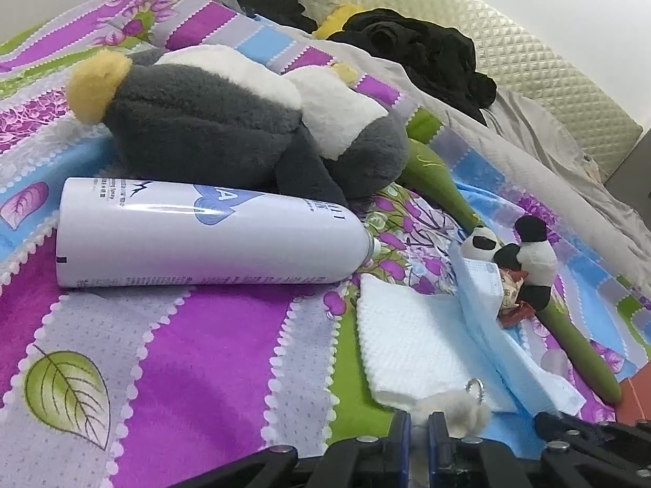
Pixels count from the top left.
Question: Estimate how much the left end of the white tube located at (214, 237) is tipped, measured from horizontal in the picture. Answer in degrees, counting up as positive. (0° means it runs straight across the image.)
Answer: 4

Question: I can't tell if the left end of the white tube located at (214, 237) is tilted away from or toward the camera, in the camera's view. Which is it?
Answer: Toward

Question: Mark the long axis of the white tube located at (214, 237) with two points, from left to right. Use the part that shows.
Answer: (57, 231) and (377, 253)

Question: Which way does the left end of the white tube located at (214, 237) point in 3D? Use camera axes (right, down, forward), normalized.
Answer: x=-0.82, y=-0.11, z=-0.56

